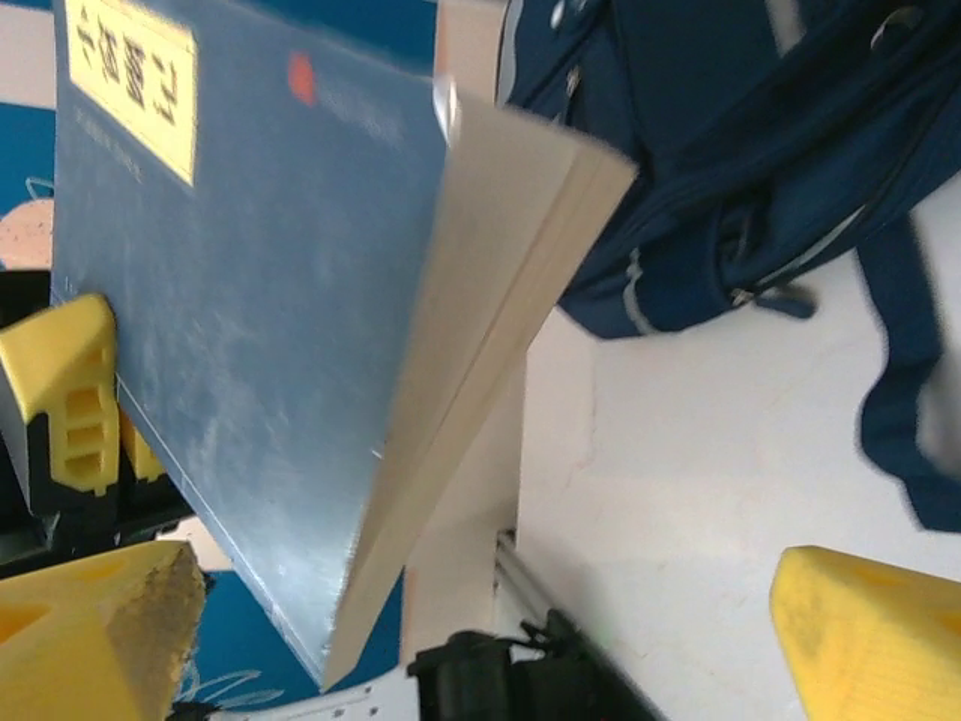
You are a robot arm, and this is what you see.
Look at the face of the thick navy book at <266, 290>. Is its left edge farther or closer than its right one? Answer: Farther
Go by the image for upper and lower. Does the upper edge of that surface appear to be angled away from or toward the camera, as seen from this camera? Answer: Toward
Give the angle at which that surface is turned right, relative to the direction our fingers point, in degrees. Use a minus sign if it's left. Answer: -42
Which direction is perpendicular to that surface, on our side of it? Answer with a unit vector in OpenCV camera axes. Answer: (-0.66, 0.16, -0.73)
